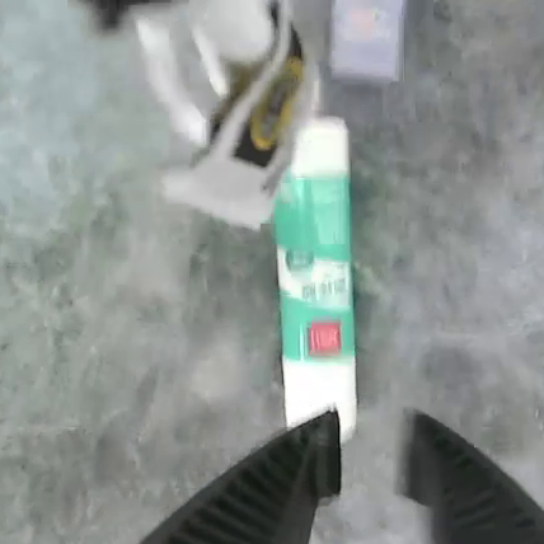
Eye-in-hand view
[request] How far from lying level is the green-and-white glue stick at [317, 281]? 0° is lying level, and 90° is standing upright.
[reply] 2°
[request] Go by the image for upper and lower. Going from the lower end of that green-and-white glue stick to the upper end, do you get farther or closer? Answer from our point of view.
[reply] closer
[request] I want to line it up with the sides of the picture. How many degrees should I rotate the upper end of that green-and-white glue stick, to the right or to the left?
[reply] turn it right by 2°
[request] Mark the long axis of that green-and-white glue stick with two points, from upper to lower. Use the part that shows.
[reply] [312, 117] and [322, 441]
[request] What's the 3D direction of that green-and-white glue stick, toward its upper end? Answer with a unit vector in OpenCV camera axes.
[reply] [-0.04, -0.99, -0.14]
